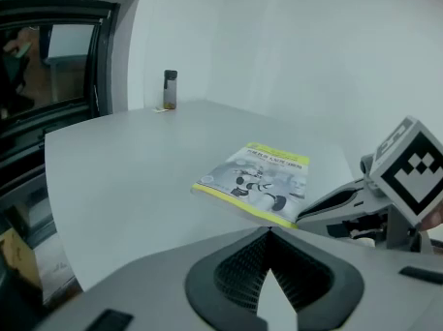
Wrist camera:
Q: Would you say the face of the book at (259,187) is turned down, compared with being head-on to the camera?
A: no
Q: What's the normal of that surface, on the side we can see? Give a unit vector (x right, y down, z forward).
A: x=0.02, y=-0.85, z=-0.53
